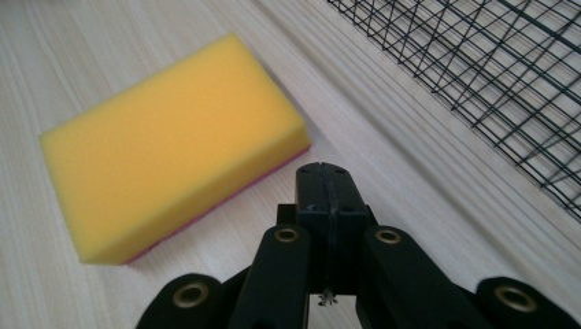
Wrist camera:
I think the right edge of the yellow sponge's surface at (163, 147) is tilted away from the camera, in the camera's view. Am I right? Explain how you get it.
Normal (right, down, forward): (-0.08, -0.36, -0.93)
Result: no

